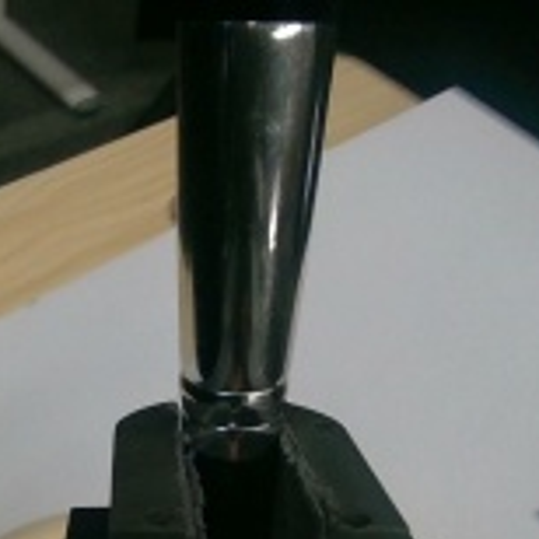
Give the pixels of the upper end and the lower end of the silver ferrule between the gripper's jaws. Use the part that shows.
(254, 22) and (235, 438)
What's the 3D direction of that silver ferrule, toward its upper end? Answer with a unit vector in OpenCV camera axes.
(0.05, -0.93, -0.37)
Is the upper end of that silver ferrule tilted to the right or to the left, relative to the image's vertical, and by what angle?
3 degrees right.
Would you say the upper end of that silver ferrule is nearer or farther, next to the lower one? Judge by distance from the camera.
Nearer.
